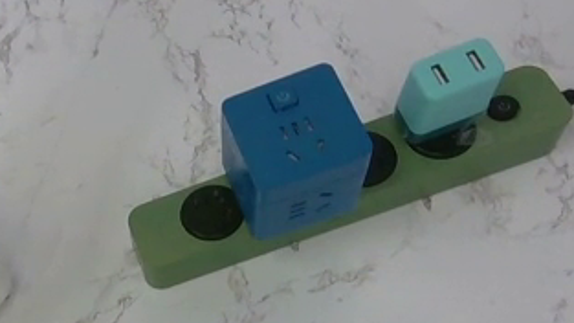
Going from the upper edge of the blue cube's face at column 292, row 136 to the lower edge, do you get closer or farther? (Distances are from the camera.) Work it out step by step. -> Normal (right, down, forward): [0.05, -0.48, -0.88]
Result: Closer
